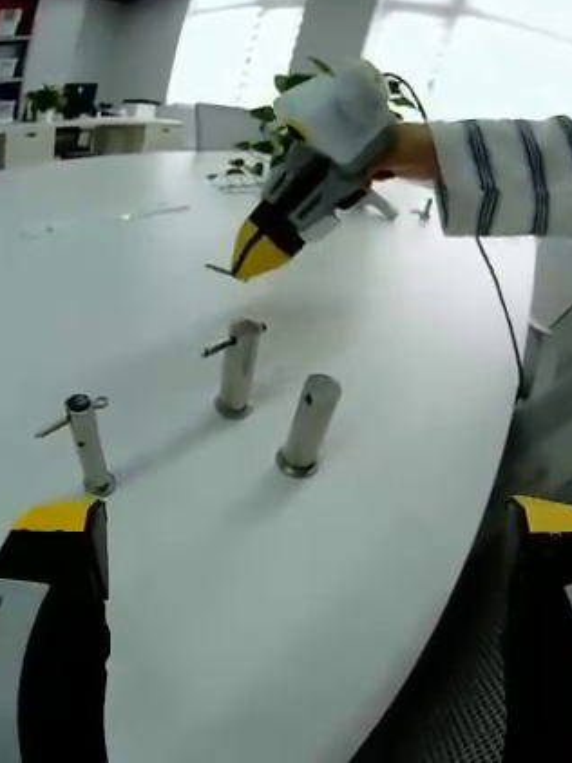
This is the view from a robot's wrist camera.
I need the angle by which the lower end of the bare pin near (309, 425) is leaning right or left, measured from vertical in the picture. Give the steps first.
Ends: lower (291, 475); upper (328, 375)
Result: 20 degrees left

